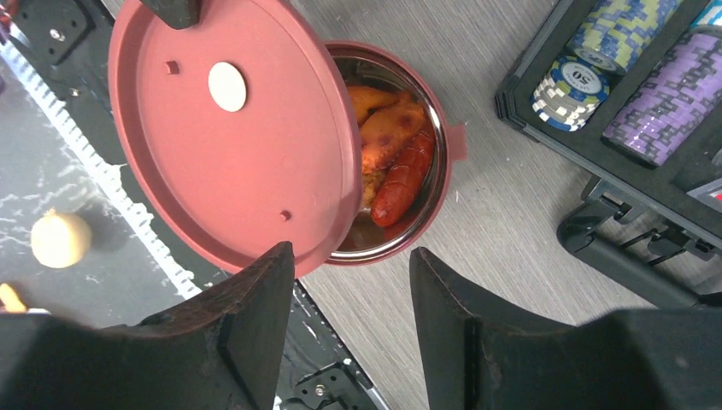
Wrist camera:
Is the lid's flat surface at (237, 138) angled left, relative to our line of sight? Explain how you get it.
Normal (right, down, forward): [-0.44, 0.40, -0.80]
Result: yes
